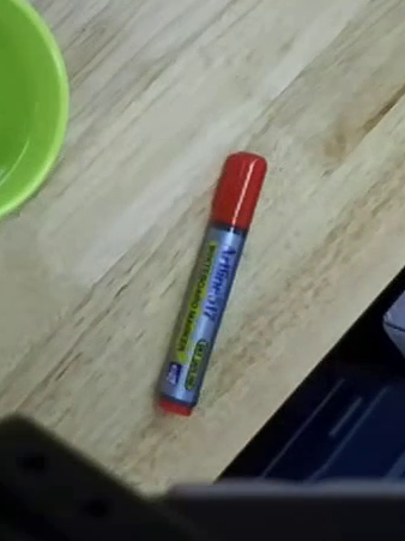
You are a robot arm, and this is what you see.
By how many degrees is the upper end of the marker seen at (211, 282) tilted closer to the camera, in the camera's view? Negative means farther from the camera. -2
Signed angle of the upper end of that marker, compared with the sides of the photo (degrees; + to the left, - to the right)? -17
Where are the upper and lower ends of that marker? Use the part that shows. (250, 152) and (171, 413)
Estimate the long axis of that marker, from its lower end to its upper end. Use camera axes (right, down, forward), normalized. (0.29, -0.96, 0.04)
